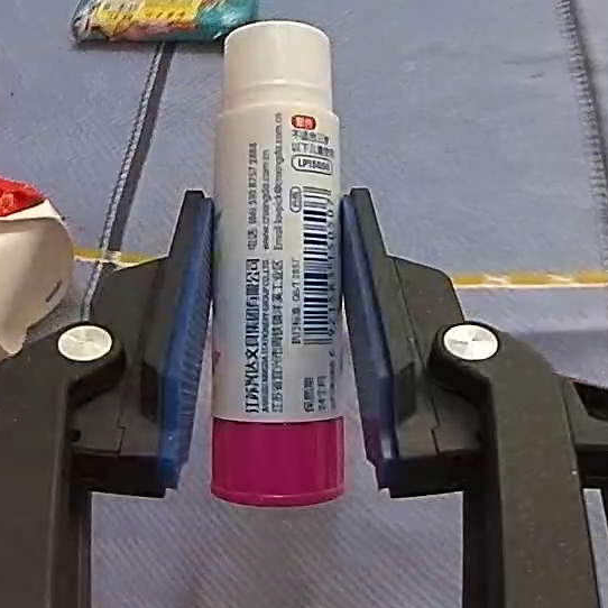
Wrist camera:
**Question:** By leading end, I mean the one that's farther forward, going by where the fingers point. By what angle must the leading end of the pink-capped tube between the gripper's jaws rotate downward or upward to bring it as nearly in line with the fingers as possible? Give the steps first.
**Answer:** Ends: upper column 276, row 21; lower column 275, row 505
Axis, lower to upper (right, down, forward): [-0.01, -1.00, -0.02]
Fingers: [-0.04, -0.60, 0.80]
Result: Turn it 54 degrees downward.

